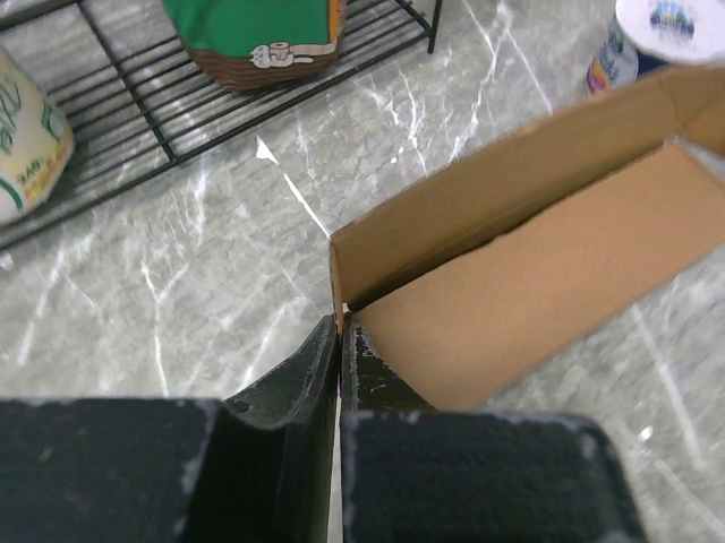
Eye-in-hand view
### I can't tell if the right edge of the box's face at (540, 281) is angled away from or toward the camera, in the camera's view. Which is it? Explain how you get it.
Normal (right, down, forward): x=0.08, y=-0.27, z=-0.96
Result: Away from the camera.

